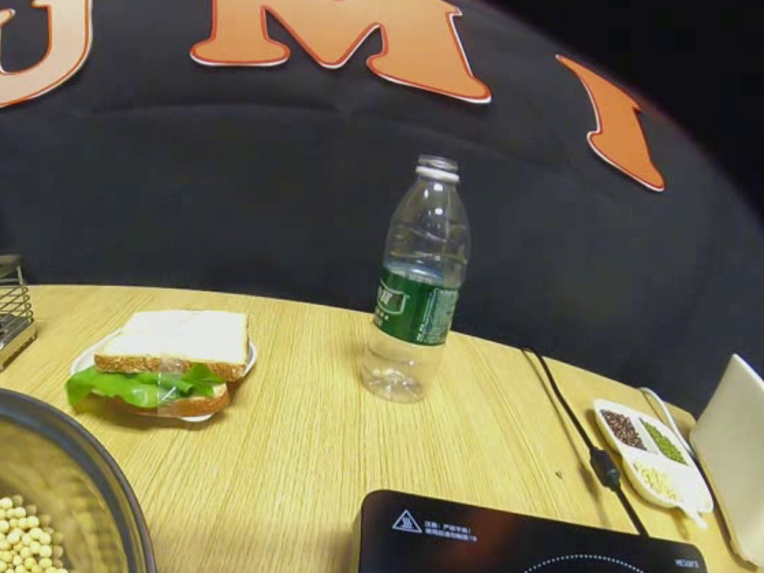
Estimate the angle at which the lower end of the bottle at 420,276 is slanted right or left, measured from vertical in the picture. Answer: Left by 11°
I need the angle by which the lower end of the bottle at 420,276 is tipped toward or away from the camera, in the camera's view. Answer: Away from the camera by 7°
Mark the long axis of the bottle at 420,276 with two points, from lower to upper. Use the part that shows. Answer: 389,399 and 434,156
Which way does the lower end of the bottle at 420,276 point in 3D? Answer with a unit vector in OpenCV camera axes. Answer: x=-0.20, y=0.97, z=0.16
